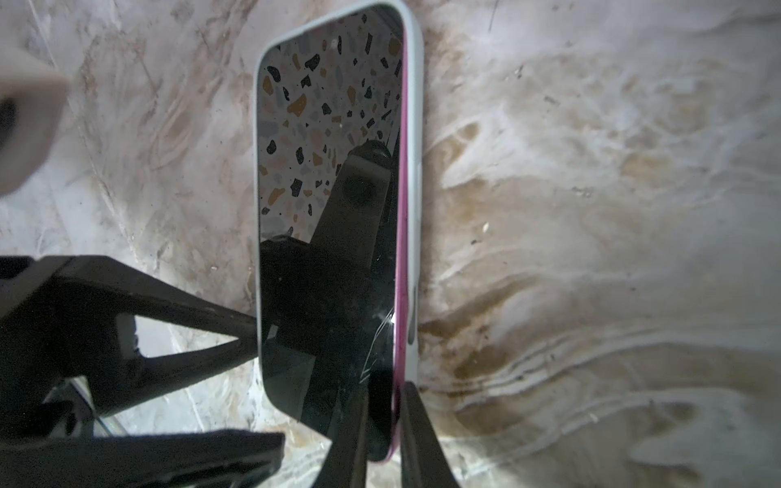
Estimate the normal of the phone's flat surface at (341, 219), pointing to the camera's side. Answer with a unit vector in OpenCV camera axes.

x=-0.44, y=0.08, z=-0.89

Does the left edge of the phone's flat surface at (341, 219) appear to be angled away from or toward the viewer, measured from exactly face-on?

away

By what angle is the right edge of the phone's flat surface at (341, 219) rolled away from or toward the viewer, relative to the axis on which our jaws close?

28 degrees toward

